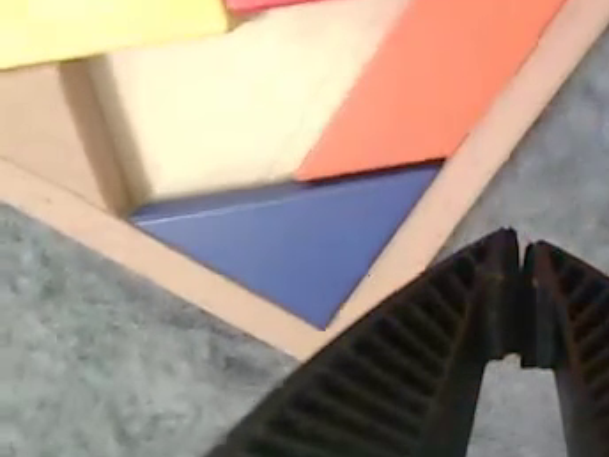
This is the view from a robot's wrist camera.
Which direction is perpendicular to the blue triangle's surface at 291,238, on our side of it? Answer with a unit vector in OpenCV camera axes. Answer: [-0.25, 0.42, -0.87]
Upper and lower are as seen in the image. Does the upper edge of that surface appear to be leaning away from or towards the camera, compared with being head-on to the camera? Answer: towards
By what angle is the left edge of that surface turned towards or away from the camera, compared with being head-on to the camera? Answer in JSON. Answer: {"direction": "away", "degrees": 17}
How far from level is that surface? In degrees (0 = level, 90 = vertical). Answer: 1 degree
